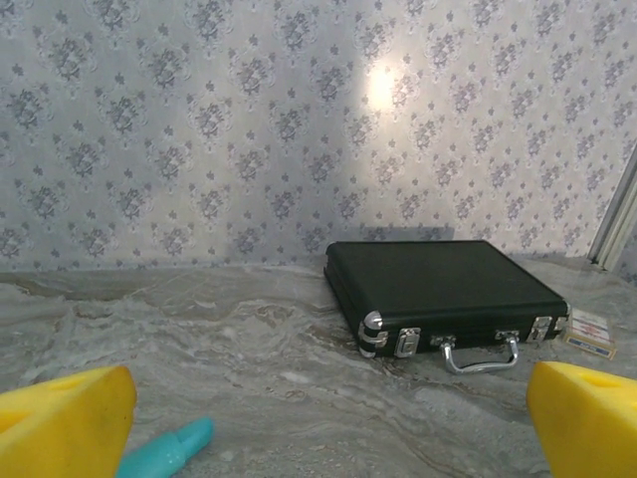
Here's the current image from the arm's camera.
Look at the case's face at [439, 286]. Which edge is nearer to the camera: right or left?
Left.
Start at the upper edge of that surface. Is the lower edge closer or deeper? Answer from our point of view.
Closer.
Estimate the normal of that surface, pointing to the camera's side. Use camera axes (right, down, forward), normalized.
(0.10, -0.89, -0.43)
